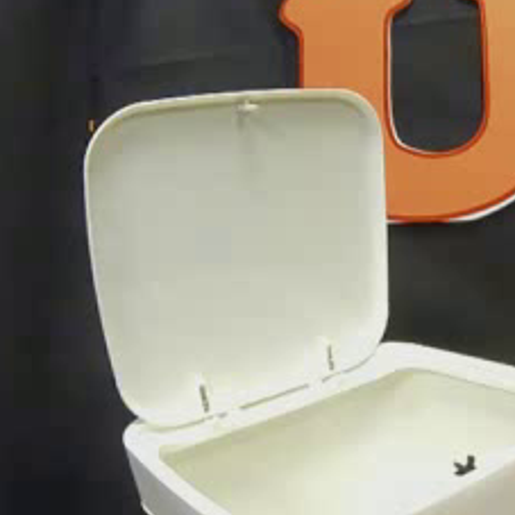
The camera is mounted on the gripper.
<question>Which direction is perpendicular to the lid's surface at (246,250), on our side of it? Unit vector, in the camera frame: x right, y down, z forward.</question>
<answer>x=0.54, y=0.13, z=-0.83</answer>
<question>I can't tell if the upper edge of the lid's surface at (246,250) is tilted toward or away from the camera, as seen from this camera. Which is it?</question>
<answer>toward</answer>
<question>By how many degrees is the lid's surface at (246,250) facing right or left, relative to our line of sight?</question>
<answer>right by 32 degrees</answer>
